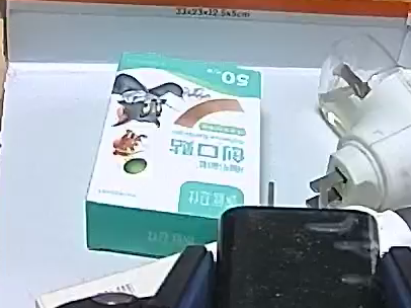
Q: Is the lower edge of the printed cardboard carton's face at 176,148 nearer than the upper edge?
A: yes
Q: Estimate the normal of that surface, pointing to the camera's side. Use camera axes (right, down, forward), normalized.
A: (0.11, -0.71, -0.69)
